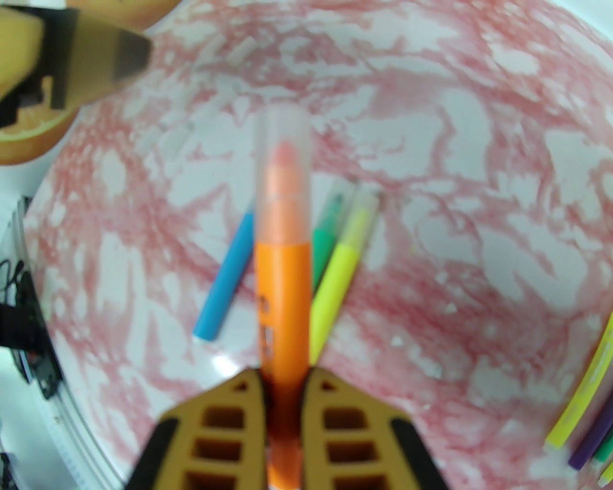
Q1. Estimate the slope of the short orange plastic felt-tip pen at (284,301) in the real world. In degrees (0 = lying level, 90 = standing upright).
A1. 21 degrees

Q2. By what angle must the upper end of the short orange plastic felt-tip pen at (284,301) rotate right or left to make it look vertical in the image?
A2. 0 degrees

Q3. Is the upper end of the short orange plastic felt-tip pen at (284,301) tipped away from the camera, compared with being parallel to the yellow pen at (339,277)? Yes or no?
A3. No

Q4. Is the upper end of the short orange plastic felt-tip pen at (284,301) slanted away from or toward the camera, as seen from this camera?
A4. Toward

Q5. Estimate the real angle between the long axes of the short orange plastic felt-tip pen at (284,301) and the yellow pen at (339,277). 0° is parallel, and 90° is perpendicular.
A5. 28 degrees

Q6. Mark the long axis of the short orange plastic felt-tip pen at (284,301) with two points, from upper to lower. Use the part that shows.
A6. (284,104) and (285,489)

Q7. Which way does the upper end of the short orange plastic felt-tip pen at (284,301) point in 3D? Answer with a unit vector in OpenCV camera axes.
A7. x=0.01, y=-0.99, z=-0.11

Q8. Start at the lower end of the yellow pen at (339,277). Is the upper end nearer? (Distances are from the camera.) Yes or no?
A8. No

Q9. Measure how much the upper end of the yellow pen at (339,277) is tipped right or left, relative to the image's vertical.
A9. 21 degrees right

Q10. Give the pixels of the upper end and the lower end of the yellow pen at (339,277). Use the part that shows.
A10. (371,191) and (304,361)

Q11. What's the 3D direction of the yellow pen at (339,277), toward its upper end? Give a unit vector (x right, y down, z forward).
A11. x=0.37, y=-0.91, z=0.19

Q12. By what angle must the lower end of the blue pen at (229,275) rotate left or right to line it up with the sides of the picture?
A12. Turn it 22 degrees right

